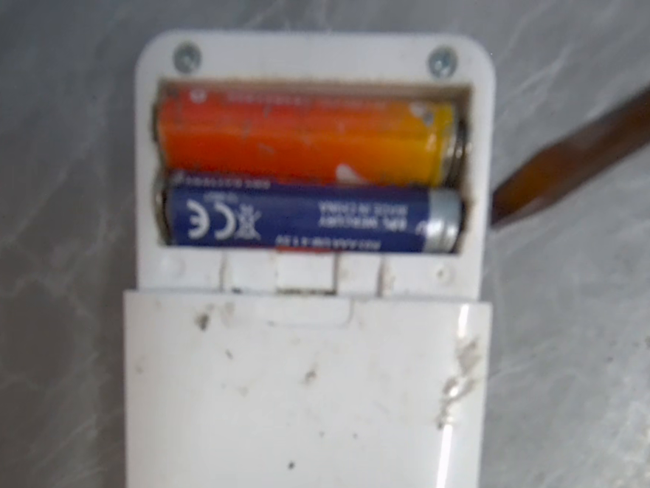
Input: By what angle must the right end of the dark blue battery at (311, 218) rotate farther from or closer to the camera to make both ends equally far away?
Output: 0 degrees.
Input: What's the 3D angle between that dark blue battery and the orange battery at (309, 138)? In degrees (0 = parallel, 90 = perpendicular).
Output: 3 degrees.
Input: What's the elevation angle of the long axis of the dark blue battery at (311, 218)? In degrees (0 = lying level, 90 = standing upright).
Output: 5 degrees.
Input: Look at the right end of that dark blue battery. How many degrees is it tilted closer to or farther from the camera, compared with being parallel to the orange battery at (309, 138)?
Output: 2 degrees farther from the camera.
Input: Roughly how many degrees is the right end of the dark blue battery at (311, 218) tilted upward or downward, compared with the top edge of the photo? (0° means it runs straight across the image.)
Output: 3 degrees downward.
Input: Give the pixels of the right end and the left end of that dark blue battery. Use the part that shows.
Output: (460, 227) and (162, 209)
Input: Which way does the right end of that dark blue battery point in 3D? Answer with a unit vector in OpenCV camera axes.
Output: x=1.00, y=0.06, z=0.03
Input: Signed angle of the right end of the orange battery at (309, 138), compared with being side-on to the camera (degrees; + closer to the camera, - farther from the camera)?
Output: 3
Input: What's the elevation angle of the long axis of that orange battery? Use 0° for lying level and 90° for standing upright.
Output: 4 degrees.
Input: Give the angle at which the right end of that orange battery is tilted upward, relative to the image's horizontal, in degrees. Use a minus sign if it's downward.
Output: -6
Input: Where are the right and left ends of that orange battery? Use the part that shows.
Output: (463, 153) and (154, 123)
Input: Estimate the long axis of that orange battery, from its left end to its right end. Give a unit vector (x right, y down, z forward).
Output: x=0.99, y=0.10, z=0.00
